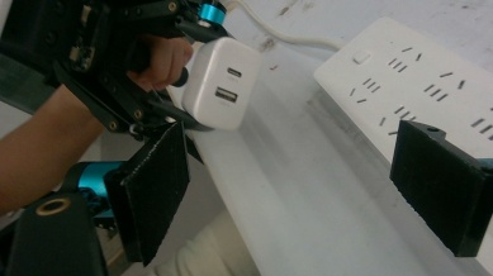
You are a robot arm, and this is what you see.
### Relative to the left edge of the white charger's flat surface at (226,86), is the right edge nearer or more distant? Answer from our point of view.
more distant

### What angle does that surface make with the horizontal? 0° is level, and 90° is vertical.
66°

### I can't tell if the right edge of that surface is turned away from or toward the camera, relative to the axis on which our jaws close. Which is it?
away

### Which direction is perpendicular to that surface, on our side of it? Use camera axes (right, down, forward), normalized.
[0.21, 0.19, -0.96]

